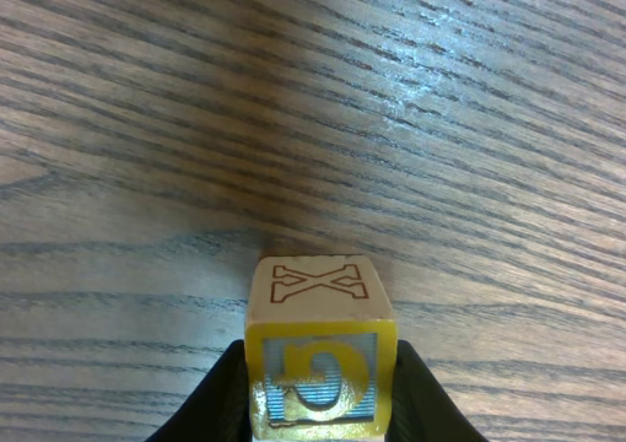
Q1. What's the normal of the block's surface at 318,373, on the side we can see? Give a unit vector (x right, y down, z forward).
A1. x=0.05, y=0.22, z=-0.97

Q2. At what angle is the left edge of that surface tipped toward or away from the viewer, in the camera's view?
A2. toward the viewer by 4 deg

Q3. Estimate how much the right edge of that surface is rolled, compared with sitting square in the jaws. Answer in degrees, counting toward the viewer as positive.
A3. -3

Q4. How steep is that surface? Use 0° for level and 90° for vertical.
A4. 6 deg

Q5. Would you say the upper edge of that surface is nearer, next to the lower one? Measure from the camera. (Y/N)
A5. Y

